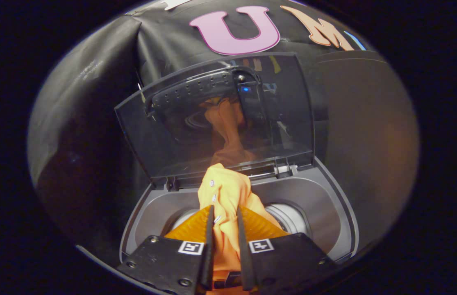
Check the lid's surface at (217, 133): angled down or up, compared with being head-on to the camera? down
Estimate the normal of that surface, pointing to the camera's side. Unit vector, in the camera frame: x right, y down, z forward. (-0.05, 0.38, -0.92)
